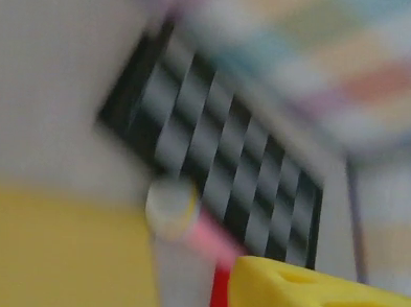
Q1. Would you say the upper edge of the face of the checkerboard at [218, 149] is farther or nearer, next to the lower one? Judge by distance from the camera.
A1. farther

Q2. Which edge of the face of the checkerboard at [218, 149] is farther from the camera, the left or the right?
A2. the right edge

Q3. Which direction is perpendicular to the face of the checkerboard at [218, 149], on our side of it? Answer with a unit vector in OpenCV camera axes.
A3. x=0.78, y=-0.22, z=-0.59

